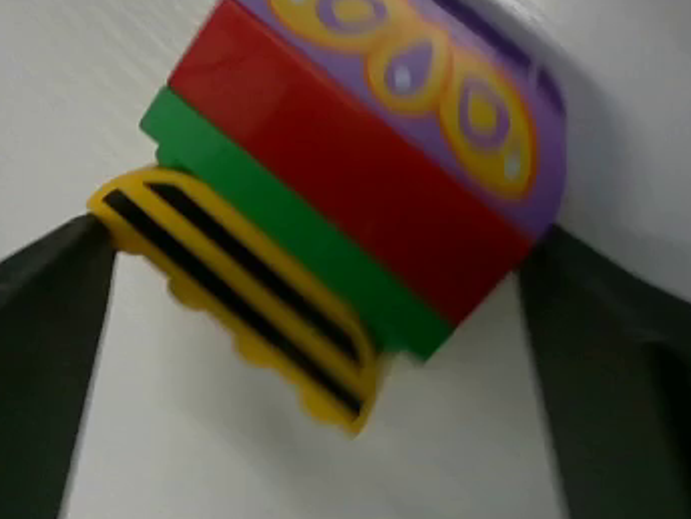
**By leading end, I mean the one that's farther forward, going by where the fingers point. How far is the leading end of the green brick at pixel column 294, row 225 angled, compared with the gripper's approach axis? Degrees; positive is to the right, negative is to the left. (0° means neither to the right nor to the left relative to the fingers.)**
-52

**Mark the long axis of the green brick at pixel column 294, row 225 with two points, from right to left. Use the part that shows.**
column 438, row 348 and column 151, row 102

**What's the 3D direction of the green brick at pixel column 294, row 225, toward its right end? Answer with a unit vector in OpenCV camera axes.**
[0.76, 0.64, -0.06]

